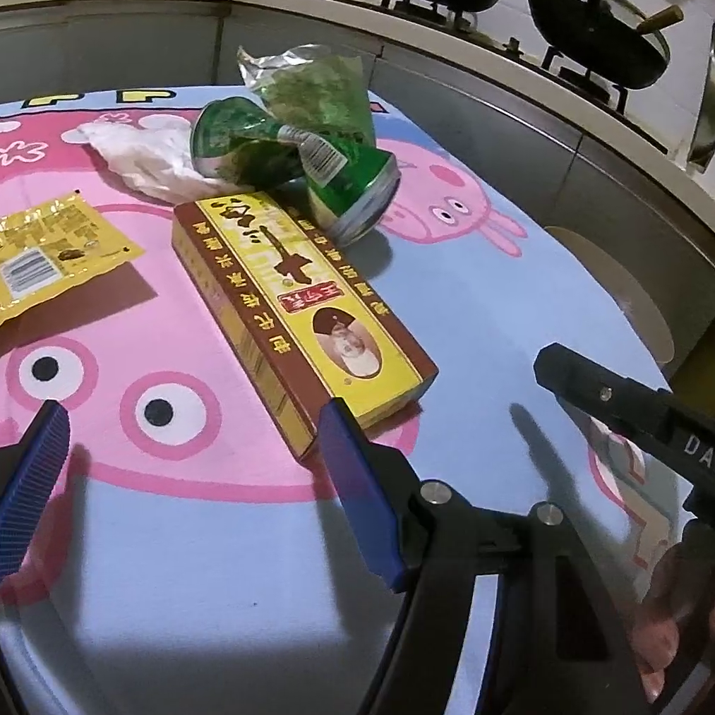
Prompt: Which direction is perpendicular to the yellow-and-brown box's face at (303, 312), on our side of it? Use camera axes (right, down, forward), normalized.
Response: x=0.35, y=-0.57, z=-0.74

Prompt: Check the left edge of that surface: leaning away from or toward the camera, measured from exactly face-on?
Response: Toward

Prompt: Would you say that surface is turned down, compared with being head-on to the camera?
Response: No

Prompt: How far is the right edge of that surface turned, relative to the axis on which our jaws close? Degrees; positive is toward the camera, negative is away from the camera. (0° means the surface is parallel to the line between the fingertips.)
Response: -3

